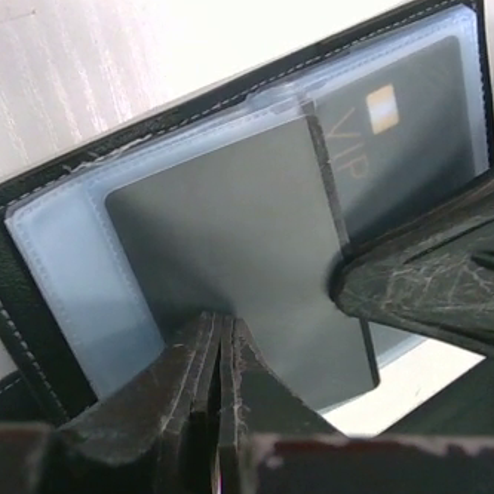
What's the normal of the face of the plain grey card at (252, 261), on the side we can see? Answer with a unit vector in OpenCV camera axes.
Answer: [0.49, 0.33, -0.81]
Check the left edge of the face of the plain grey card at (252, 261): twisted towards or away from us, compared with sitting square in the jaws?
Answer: towards us
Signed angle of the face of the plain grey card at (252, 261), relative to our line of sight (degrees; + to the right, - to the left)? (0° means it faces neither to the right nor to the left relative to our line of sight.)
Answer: 32
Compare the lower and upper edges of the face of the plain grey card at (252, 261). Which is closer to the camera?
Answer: the upper edge
